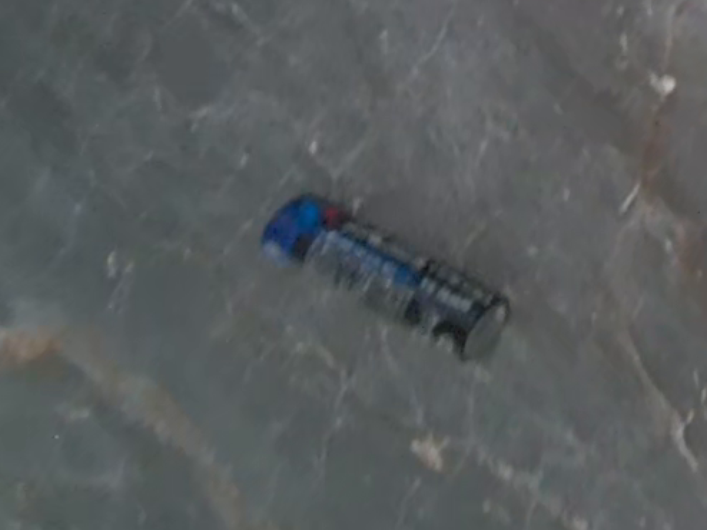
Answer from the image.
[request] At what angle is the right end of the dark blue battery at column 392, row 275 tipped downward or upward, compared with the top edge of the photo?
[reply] 30° down
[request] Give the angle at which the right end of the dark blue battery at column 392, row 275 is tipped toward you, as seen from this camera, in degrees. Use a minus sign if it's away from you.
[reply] 32
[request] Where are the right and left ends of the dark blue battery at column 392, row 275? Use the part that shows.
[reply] column 499, row 336 and column 278, row 210
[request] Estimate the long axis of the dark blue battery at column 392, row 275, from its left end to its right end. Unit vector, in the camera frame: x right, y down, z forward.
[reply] (0.69, 0.48, -0.54)
